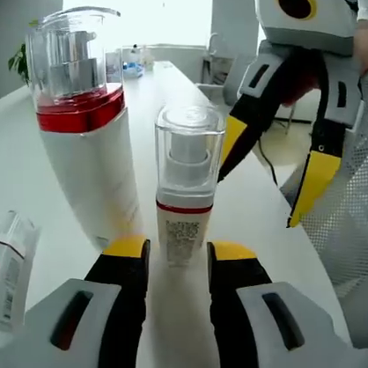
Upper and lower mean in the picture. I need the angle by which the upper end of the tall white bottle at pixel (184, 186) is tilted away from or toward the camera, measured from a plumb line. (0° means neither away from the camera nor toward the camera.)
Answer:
2° away
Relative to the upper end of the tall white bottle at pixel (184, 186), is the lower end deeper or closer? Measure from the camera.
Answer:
Deeper
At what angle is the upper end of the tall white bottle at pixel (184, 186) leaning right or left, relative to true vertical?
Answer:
1° left
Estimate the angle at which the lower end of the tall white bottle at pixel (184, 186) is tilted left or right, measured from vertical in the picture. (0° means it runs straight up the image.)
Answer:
5° left
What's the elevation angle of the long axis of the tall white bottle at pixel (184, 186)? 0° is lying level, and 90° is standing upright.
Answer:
88°
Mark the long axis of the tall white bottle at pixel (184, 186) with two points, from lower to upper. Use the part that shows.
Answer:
(177, 266) and (190, 105)
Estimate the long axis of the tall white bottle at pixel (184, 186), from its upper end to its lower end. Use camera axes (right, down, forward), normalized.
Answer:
(-0.06, 0.76, 0.64)
